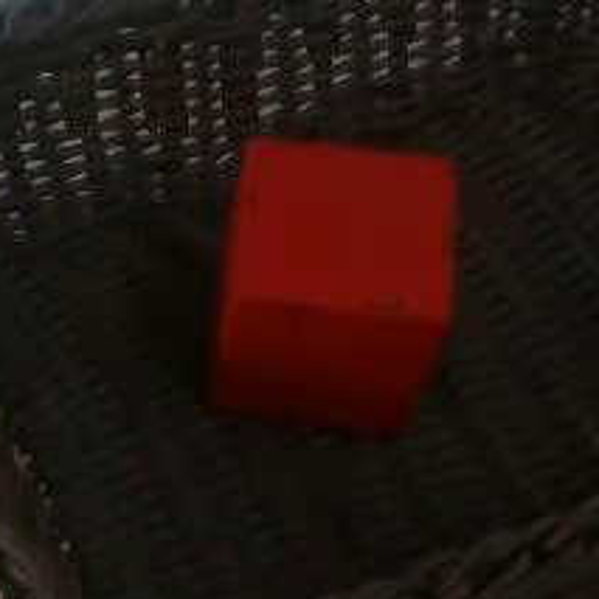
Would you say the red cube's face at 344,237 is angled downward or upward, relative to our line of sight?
Up

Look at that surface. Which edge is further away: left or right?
Right

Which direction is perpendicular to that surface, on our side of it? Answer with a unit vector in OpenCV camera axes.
[0.17, -0.57, -0.81]

